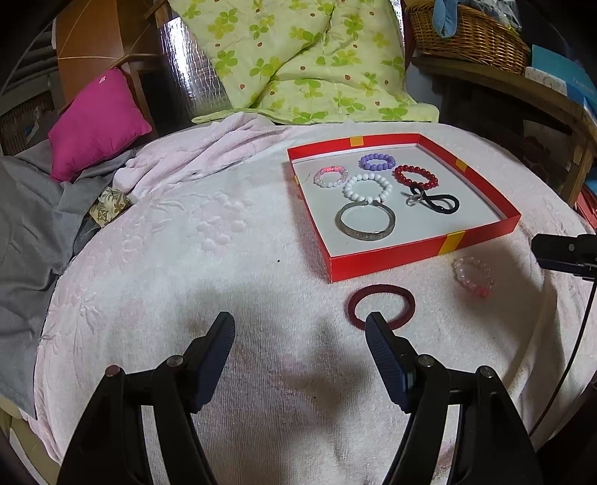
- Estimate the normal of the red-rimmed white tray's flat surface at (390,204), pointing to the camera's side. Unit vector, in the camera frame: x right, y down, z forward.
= x=-0.14, y=-0.70, z=-0.70
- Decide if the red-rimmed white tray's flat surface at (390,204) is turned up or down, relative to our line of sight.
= up
